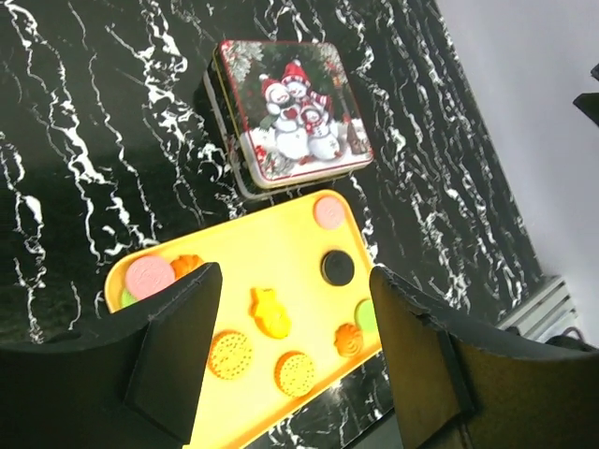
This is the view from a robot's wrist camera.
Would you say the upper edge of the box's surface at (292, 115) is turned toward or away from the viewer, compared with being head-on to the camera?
away

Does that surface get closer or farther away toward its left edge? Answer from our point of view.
closer

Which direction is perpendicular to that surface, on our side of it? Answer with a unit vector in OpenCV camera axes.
[0.48, -0.21, -0.85]

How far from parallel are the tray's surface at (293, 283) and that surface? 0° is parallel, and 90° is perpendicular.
0°

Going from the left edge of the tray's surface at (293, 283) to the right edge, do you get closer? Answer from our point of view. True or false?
false

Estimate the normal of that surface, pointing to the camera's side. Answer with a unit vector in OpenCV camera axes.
[0.48, -0.21, -0.85]

